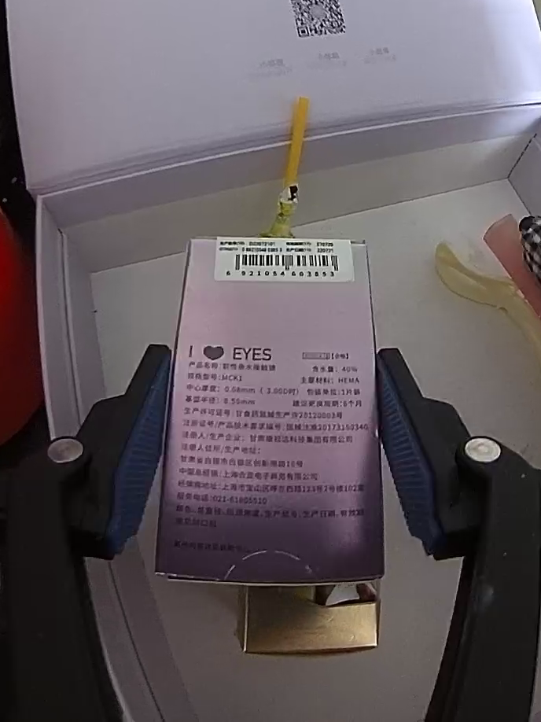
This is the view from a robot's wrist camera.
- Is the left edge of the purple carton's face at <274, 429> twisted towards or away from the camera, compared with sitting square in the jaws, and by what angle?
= 1 degree towards
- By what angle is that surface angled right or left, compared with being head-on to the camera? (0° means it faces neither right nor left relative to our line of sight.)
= 3 degrees right
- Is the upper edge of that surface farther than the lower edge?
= yep
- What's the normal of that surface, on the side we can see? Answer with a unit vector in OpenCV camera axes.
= [0.04, -0.33, -0.94]
